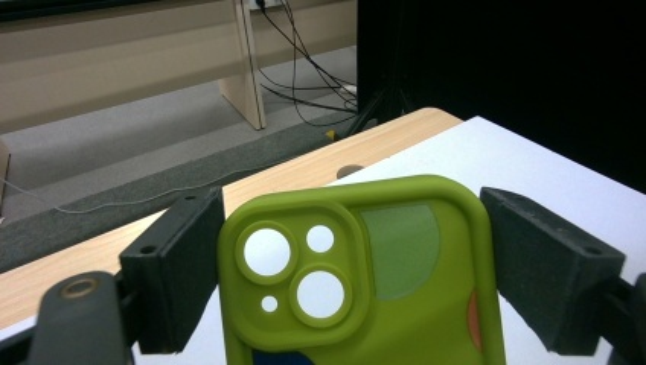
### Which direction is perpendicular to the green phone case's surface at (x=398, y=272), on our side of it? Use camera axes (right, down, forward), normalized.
[-0.04, -0.02, -1.00]

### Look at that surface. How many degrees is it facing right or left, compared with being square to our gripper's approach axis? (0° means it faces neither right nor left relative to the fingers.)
2° left

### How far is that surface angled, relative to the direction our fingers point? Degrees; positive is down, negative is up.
-18

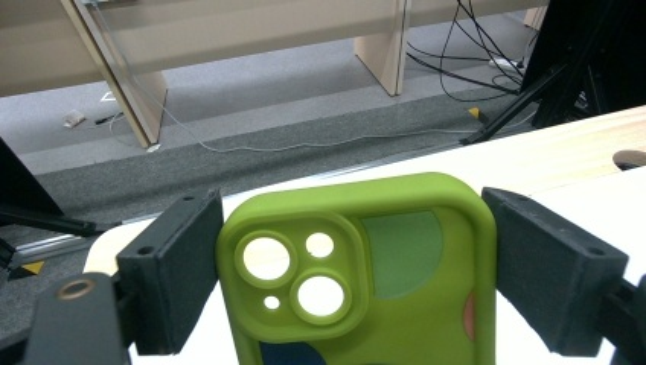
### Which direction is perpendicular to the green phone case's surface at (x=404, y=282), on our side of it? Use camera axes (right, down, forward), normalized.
[-0.01, 0.19, -0.98]

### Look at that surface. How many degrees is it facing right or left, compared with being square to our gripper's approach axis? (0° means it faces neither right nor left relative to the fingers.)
1° left

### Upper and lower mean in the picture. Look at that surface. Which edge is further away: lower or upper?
the lower edge

